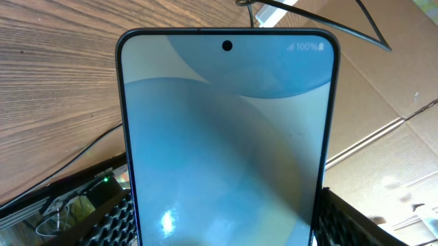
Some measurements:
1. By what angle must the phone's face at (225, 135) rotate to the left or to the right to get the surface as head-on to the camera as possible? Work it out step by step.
Normal (right, down, forward): x=0.00, y=0.29, z=-0.96
Result: turn it 2° to the left
